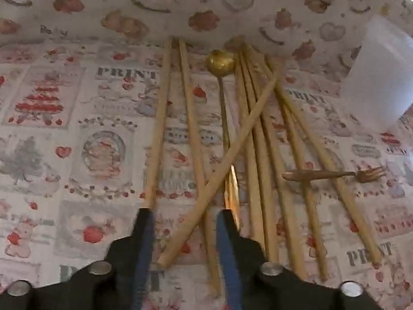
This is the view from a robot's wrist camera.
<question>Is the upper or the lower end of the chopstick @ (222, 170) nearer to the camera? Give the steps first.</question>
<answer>Ends: upper (278, 71); lower (160, 266)
Axis, lower to upper (right, down, forward): (0.44, -0.64, 0.63)
Result: Lower.</answer>
